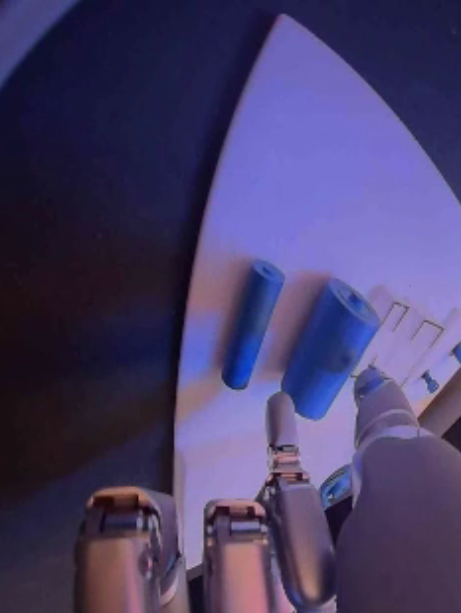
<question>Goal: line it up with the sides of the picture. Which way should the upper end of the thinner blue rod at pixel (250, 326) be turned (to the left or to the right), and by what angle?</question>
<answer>Turn it left by 17 degrees.</answer>
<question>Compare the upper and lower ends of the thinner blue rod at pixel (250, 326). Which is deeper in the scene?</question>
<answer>Lower.</answer>
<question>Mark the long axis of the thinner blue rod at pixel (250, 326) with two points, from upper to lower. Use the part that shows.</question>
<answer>(271, 264) and (232, 387)</answer>
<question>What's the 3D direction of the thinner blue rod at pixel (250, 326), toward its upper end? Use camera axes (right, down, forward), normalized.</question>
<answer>x=0.27, y=-0.84, z=-0.48</answer>
